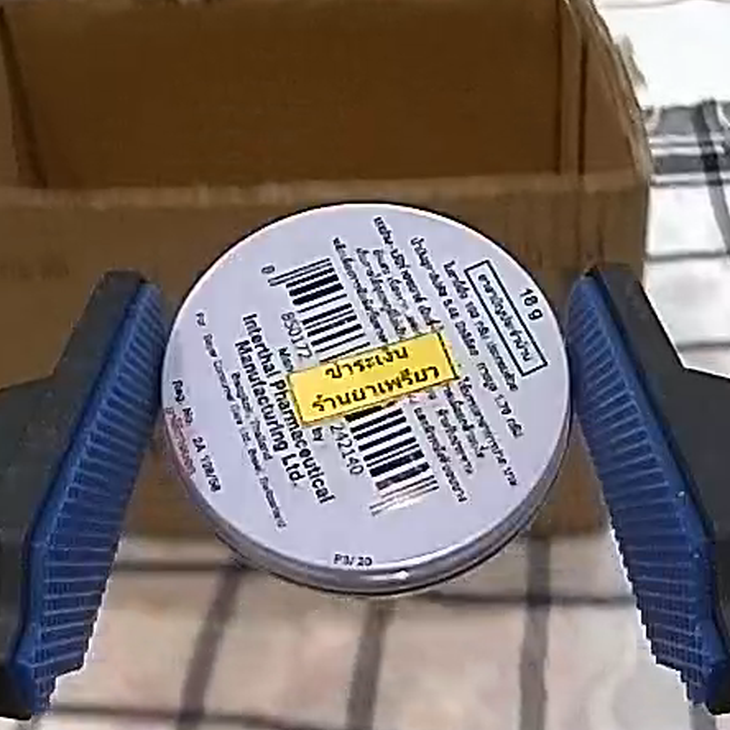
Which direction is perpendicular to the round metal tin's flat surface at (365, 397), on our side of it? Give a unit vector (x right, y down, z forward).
x=-0.03, y=-0.41, z=-0.91
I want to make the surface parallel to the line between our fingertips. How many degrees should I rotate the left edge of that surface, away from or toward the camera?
turn it 2 degrees toward the camera
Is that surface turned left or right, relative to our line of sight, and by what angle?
2 degrees left
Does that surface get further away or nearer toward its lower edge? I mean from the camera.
nearer
